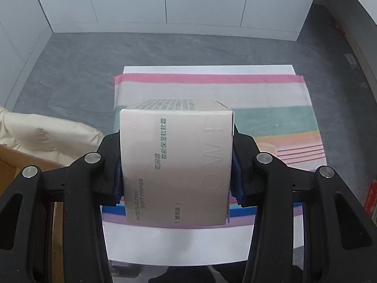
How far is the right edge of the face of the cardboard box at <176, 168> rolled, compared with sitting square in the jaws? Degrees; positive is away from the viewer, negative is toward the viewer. -5
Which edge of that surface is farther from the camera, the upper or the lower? The lower edge.
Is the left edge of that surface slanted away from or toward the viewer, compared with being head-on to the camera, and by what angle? 5° away from the viewer.
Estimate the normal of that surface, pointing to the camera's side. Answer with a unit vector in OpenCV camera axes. [-0.03, 0.26, -0.96]
